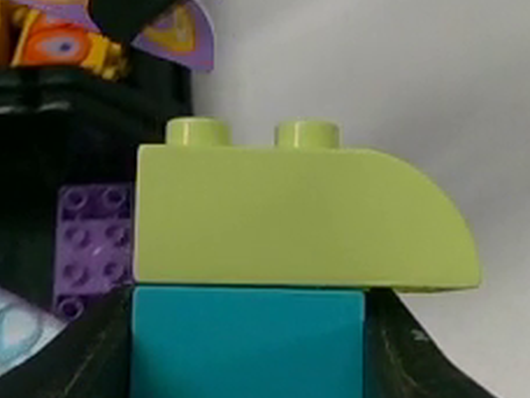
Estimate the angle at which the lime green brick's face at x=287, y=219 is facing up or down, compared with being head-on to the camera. 5° up.
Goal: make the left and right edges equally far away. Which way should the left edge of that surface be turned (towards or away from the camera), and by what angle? Turn it 2° away from the camera.
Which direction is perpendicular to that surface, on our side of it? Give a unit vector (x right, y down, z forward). (0.01, -0.10, -0.99)
